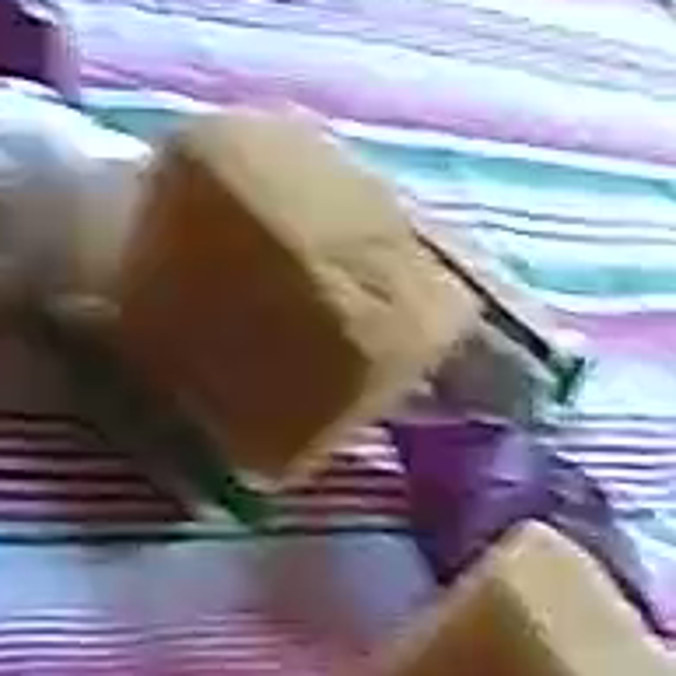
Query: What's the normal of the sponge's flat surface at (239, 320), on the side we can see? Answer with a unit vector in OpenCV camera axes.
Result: [-0.37, 0.14, -0.92]
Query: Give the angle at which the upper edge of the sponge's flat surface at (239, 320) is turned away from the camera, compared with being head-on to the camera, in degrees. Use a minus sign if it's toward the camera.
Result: -8
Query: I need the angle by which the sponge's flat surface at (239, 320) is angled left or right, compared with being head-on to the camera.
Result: Left by 25°.
